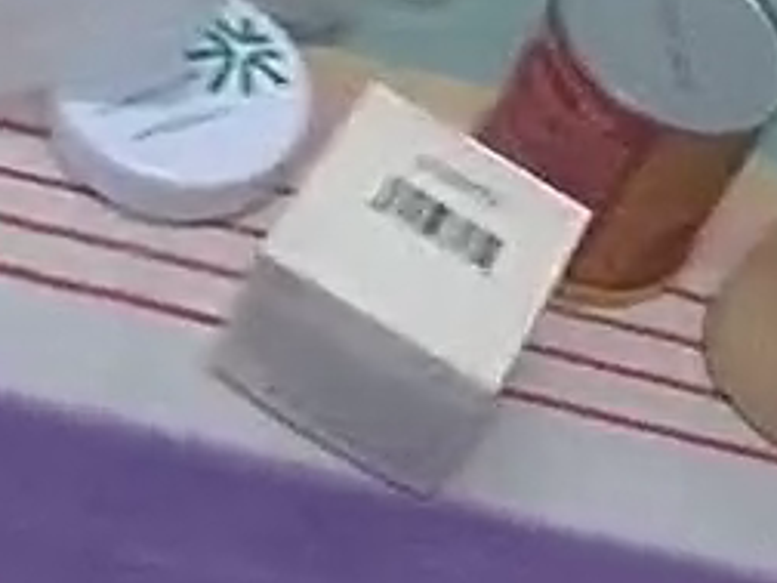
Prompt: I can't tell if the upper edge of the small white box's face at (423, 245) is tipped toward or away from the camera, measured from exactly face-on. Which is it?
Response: away from the camera

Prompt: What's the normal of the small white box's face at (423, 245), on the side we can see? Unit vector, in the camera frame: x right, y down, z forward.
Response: x=0.28, y=-0.51, z=-0.82

